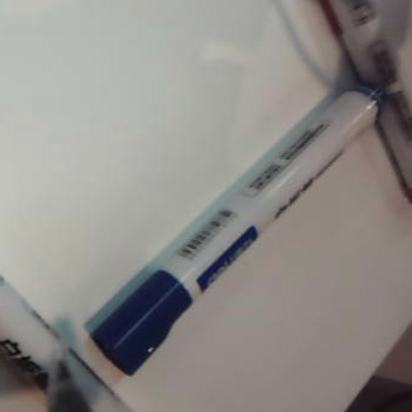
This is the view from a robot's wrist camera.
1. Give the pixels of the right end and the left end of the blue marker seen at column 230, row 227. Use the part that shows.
column 370, row 89 and column 103, row 352
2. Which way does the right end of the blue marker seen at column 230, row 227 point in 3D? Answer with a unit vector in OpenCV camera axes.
(0.63, -0.63, 0.45)
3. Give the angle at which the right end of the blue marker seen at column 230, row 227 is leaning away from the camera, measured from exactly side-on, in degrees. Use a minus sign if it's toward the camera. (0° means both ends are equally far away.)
30
